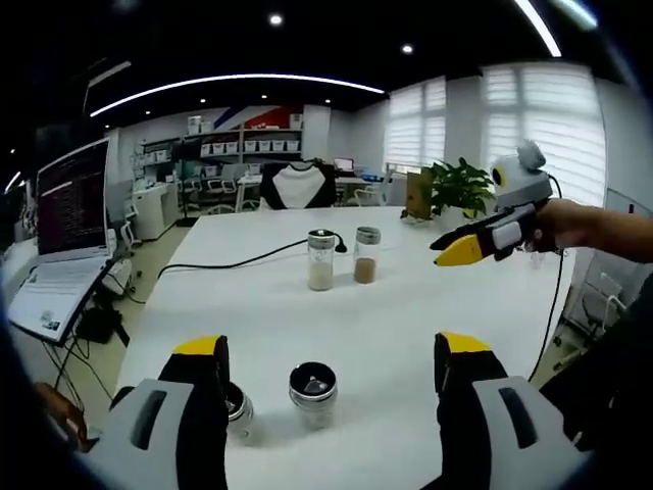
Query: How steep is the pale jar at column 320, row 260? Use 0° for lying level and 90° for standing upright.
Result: 89°
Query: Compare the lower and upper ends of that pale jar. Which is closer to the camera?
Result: Upper
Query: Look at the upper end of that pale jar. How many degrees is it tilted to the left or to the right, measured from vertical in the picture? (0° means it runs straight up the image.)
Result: 1° right
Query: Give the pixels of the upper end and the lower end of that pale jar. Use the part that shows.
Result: column 321, row 230 and column 320, row 290
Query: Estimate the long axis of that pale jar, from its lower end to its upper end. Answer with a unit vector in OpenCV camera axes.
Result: x=0.03, y=-0.93, z=-0.36
